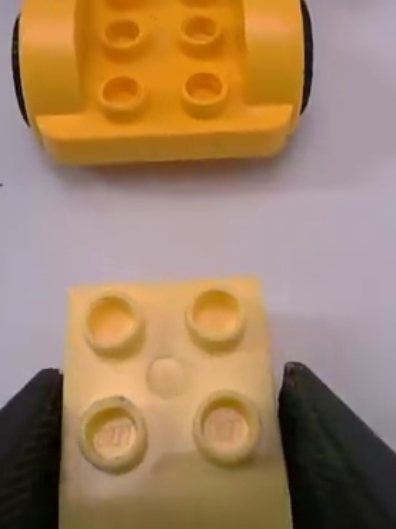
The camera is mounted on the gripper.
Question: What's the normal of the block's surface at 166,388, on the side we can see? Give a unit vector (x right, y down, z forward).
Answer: x=0.04, y=-0.42, z=-0.91

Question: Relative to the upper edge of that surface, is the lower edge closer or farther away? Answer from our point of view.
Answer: Closer.

